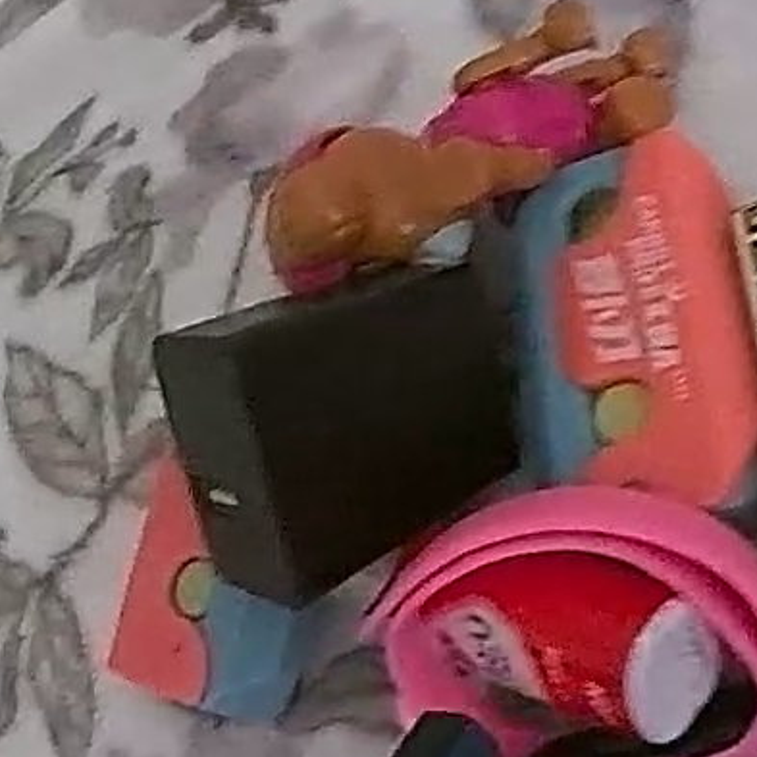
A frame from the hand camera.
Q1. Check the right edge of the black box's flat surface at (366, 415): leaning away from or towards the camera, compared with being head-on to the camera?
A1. away

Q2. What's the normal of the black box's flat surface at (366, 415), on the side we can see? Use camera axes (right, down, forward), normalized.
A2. [0.57, -0.04, -0.82]

